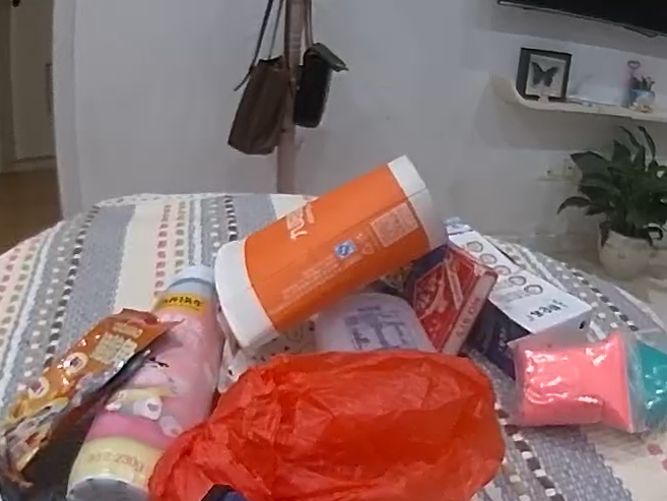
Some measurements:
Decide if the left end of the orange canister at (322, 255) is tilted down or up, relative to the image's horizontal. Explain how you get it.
Ends: left (215, 319); right (431, 194)
Result: Down
